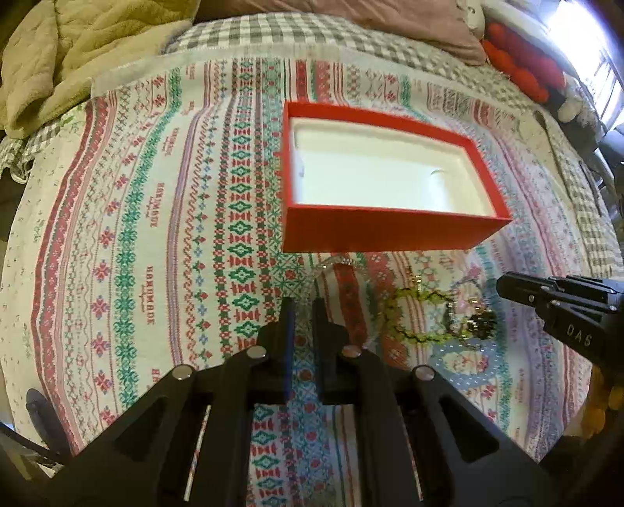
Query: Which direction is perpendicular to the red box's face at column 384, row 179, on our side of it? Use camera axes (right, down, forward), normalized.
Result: [0.17, -0.32, -0.93]
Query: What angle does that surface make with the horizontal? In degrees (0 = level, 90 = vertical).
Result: 2 degrees.
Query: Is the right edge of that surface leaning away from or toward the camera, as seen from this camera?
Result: Away.
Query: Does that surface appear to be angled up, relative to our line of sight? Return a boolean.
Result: True
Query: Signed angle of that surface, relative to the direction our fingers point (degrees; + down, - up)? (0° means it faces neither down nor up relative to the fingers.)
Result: -36
